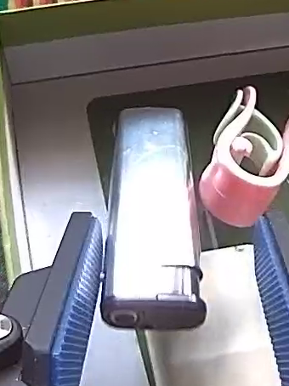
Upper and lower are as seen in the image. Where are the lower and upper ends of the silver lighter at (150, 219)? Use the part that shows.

(150, 329) and (152, 108)

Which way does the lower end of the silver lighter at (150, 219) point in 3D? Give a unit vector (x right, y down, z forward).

(-0.02, 0.69, -0.72)

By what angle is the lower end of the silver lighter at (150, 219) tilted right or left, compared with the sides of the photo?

1° left

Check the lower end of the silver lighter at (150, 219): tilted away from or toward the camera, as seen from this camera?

toward

